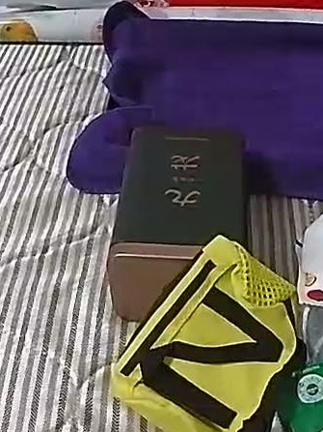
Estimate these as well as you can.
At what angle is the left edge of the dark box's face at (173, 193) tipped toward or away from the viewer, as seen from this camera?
3° away from the viewer
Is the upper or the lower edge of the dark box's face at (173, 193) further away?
the upper edge
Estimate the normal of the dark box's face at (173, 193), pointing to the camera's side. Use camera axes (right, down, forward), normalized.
x=-0.05, y=-0.70, z=-0.71
